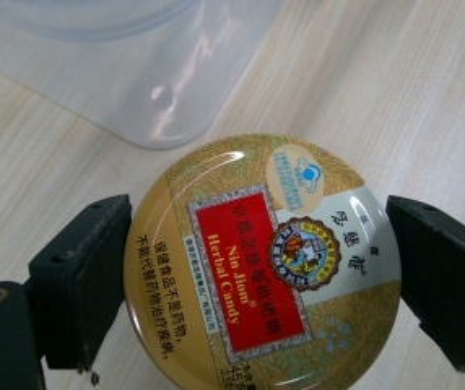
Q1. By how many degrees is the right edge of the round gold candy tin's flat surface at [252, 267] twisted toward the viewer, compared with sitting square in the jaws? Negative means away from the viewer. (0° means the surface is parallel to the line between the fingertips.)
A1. 0

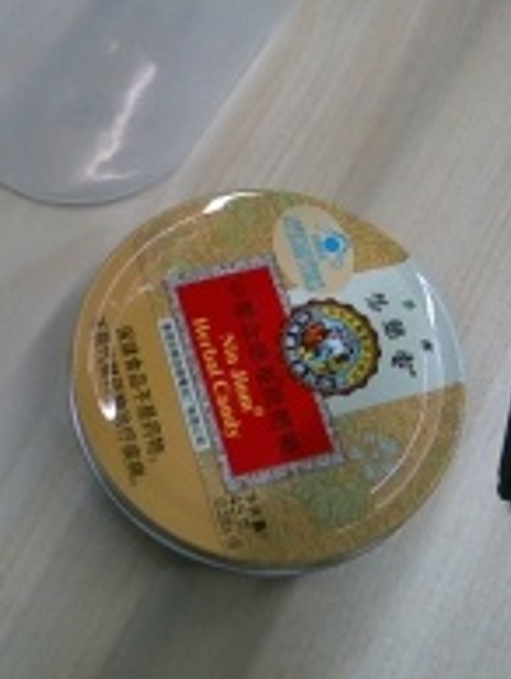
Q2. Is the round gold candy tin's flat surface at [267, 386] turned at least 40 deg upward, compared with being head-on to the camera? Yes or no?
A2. no

